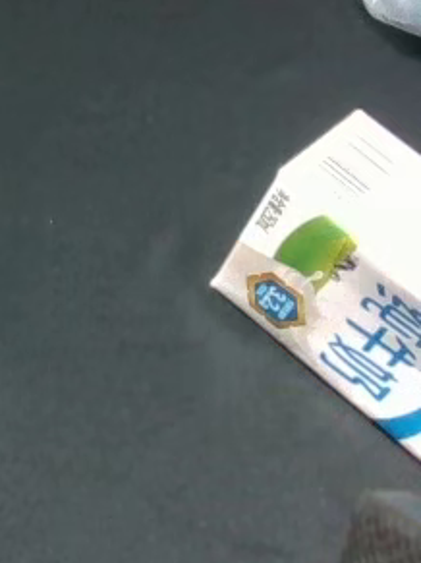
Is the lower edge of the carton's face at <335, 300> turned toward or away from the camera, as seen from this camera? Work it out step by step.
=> Normal (right, down, forward): [-0.58, 0.54, -0.61]
Result: away
